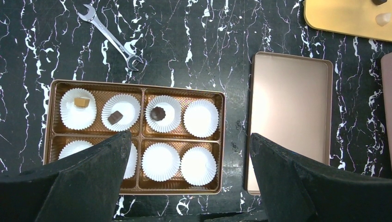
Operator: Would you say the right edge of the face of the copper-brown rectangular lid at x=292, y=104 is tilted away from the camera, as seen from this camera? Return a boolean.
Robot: true
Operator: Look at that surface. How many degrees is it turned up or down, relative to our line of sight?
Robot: 5° up
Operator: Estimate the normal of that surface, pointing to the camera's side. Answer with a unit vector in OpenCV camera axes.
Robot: (0.16, -0.04, -0.99)
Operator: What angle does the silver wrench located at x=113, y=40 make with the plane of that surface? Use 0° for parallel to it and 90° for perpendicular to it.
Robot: 0°
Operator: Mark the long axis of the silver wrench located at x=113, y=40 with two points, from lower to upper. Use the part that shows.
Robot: x=139, y=68 and x=81, y=6
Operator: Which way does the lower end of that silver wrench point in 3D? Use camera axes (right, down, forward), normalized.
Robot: (0.68, 0.73, 0.09)
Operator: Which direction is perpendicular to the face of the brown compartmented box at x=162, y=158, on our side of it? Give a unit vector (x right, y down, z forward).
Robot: (0.12, -0.06, -0.99)
